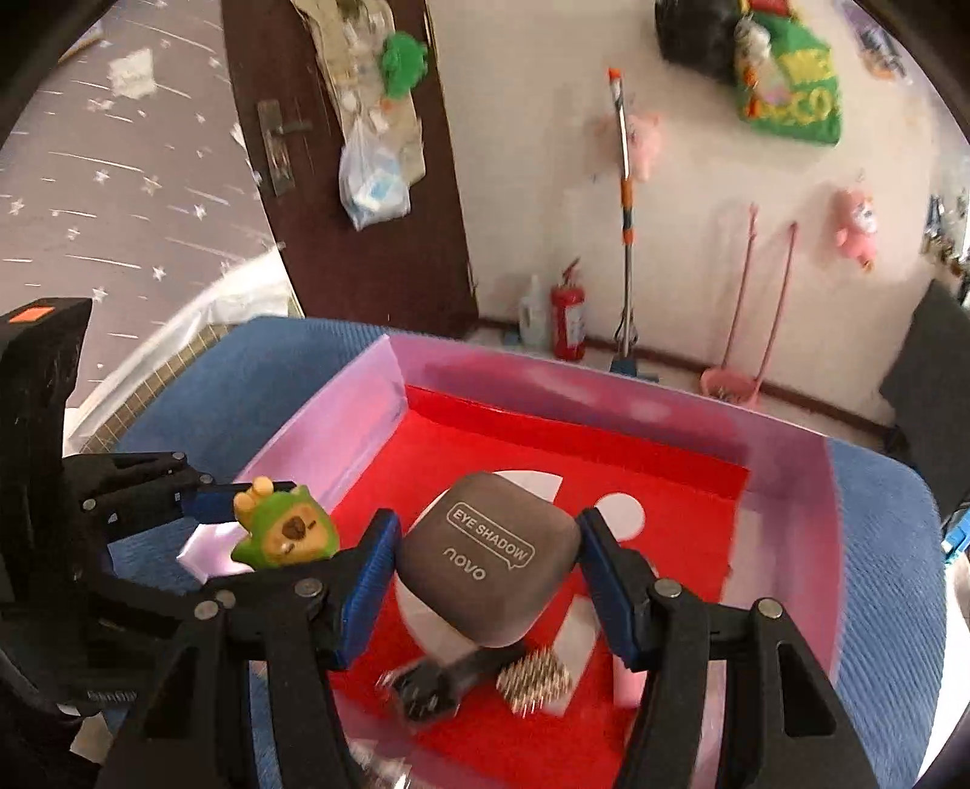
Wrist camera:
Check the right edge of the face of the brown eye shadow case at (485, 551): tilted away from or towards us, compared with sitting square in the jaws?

Towards.

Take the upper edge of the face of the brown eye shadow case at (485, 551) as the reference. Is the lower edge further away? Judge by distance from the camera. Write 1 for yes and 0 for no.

0

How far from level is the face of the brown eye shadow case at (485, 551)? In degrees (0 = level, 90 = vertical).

7°.

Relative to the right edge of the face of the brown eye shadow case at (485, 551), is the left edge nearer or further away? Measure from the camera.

Further away.

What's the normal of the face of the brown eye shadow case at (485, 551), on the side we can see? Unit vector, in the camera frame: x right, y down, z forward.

[-0.14, -0.65, -0.75]

